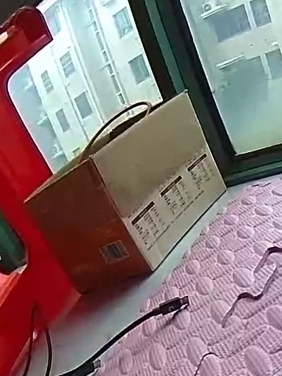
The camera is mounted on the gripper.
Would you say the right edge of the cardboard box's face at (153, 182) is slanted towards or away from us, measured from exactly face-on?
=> Away.
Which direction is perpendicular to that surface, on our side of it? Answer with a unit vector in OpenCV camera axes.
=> x=0.64, y=-0.23, z=-0.73
